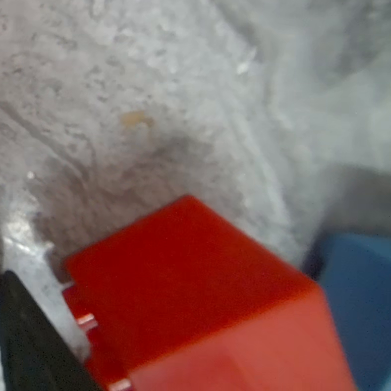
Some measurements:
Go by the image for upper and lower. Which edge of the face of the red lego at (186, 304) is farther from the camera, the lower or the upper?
The upper edge.

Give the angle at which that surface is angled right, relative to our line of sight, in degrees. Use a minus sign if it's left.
0

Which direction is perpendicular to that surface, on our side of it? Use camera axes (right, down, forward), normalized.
[0.01, -0.52, -0.85]

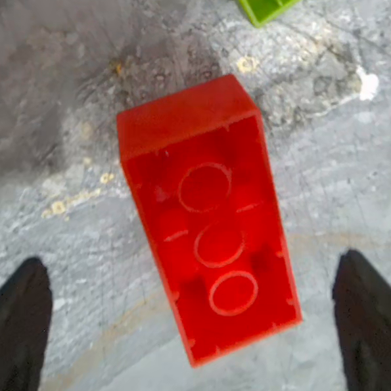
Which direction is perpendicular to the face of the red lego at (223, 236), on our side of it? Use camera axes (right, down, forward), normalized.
[0.17, 0.59, -0.79]

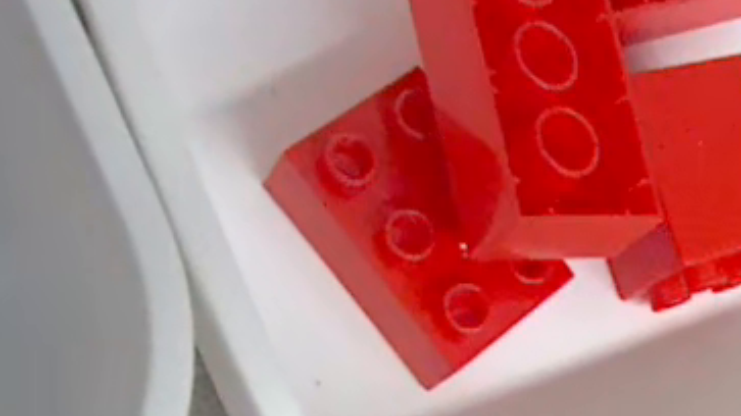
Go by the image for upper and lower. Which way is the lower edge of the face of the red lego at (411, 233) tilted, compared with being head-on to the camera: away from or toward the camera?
Toward the camera.

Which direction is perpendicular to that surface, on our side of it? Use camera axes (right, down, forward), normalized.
[0.13, -0.19, -0.97]

